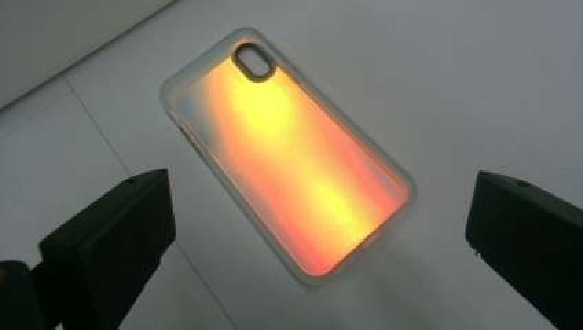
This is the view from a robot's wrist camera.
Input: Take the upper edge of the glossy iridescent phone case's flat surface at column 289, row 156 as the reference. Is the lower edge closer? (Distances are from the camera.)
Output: Yes
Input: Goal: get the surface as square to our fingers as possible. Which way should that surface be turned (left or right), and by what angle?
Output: Turn it right by 6 degrees
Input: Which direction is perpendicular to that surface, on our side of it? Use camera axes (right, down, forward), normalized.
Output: (-0.07, -0.34, -0.94)
